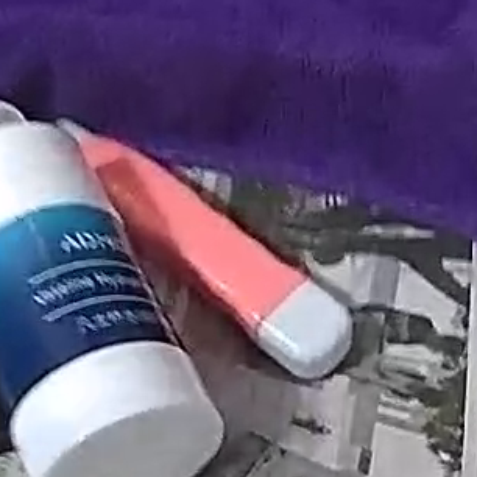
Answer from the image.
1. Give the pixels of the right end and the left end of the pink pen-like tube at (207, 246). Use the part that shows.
(341, 362) and (73, 129)
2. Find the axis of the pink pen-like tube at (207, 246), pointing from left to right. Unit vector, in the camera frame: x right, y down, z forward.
[0.70, 0.59, -0.40]
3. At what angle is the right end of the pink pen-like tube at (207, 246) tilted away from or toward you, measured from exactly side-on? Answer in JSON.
{"direction": "toward", "degrees": 26}
